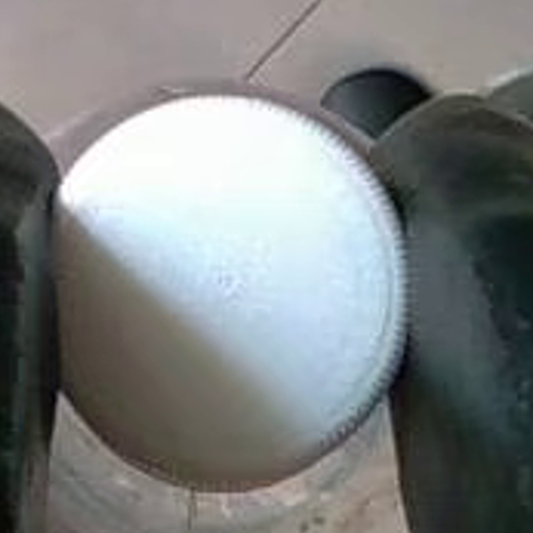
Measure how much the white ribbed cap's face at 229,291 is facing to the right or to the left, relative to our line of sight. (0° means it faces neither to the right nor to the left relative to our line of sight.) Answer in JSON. {"direction": "left", "degrees": 5}
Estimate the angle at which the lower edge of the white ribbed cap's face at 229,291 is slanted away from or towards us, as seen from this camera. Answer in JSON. {"direction": "towards", "degrees": 3}
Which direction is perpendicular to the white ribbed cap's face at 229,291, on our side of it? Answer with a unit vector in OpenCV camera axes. [-0.06, -0.07, -1.00]
